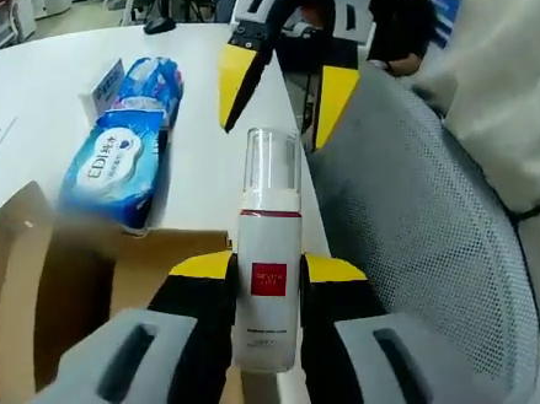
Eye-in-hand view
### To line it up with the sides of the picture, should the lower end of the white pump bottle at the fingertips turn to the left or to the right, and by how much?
turn it right by 3 deg

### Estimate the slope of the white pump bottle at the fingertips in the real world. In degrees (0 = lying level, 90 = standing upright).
25 deg

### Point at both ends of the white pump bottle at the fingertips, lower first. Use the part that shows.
(263, 373) and (274, 128)

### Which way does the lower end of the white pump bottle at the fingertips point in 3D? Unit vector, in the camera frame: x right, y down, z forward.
[-0.04, 0.99, -0.12]

